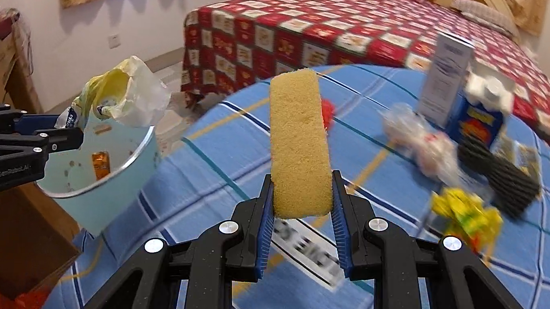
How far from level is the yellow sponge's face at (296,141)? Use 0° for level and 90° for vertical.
22 degrees.
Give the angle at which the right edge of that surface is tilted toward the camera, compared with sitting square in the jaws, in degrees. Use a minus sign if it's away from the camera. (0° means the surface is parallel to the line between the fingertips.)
5
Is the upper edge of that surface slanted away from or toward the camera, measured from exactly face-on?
Away.
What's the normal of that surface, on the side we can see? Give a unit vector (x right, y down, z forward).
x=-0.17, y=-0.42, z=-0.89
